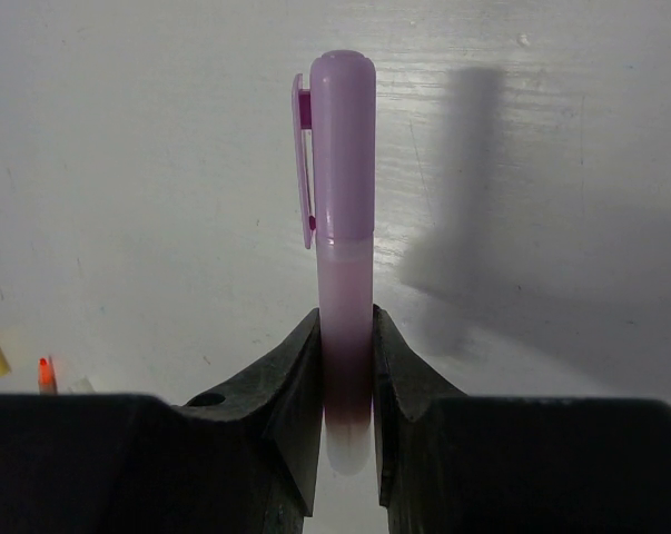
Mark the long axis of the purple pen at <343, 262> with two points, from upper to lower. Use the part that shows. <337, 51> and <350, 471>
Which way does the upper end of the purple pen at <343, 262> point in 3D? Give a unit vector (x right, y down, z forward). x=-0.04, y=-0.90, z=-0.44
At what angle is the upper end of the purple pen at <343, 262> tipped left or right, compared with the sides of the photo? left by 2 degrees
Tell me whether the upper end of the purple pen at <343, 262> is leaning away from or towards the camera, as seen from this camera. towards
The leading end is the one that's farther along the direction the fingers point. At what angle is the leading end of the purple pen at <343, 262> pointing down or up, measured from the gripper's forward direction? up by 66 degrees
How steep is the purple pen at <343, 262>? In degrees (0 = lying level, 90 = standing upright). 4 degrees
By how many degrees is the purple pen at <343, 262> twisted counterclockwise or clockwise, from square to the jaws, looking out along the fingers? 0 degrees
